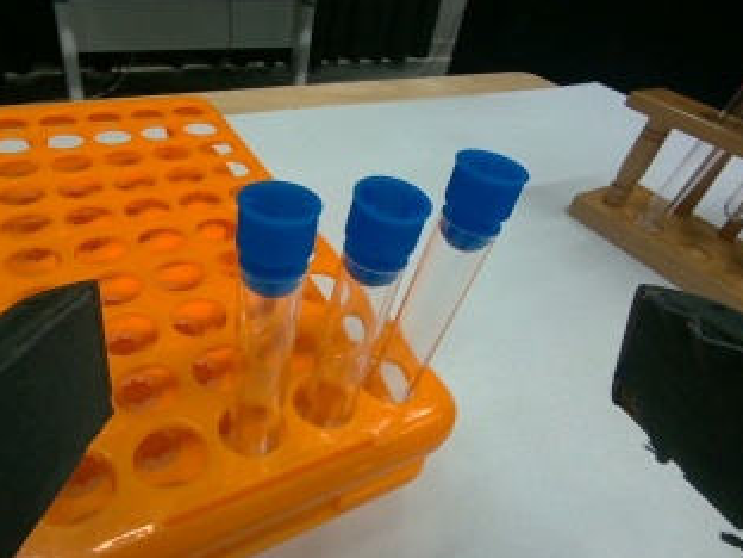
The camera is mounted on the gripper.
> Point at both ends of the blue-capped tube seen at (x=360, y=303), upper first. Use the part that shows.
(x=398, y=179) and (x=321, y=427)
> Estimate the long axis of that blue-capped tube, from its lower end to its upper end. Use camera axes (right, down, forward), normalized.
[0.23, -0.72, -0.66]
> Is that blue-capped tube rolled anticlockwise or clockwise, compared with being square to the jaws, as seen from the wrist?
clockwise
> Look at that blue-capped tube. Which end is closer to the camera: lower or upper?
the upper end
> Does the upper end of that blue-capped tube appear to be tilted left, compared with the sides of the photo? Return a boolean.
false
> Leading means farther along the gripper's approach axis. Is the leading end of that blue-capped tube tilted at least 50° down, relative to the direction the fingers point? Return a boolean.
true
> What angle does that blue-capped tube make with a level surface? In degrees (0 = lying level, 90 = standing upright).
86°
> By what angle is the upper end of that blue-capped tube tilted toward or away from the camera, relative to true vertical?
toward the camera by 3°
